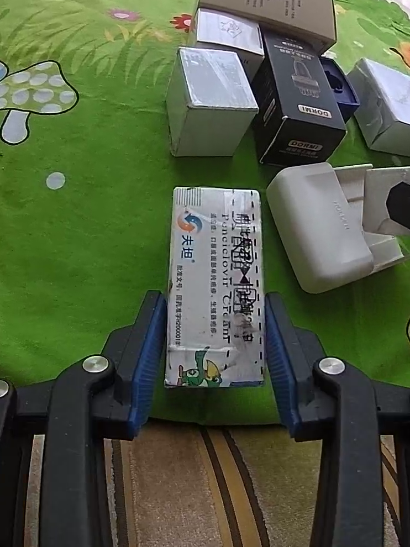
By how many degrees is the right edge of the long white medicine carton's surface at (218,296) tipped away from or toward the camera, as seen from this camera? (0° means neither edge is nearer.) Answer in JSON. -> {"direction": "away", "degrees": 7}
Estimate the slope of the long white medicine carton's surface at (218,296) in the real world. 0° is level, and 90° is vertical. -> 10 degrees.
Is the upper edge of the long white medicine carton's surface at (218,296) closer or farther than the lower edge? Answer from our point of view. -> Farther.
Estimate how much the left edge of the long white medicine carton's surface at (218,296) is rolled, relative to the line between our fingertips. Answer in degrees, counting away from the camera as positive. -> -5
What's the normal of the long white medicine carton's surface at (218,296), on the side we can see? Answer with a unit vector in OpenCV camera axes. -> (0.09, -0.24, -0.97)
